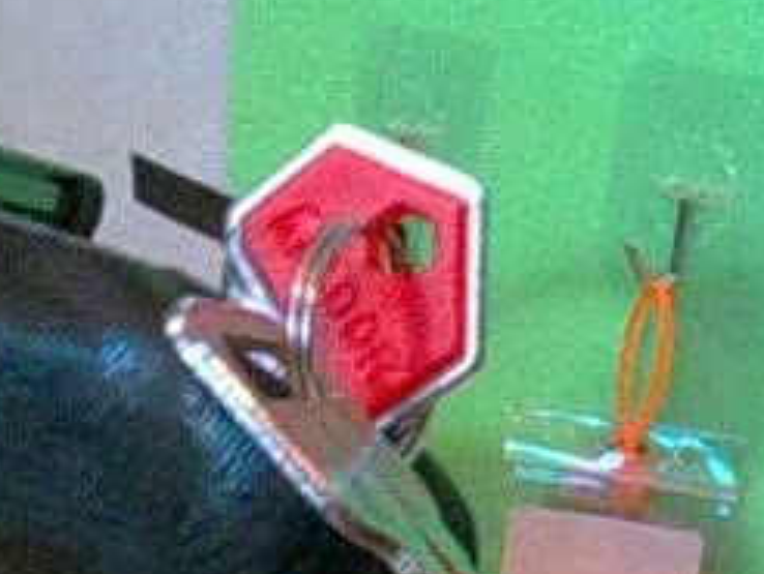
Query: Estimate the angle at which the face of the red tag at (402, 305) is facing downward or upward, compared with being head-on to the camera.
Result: 2° up
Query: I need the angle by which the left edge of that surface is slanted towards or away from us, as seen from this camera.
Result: 1° away
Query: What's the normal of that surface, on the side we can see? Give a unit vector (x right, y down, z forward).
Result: (-0.04, -0.06, -1.00)
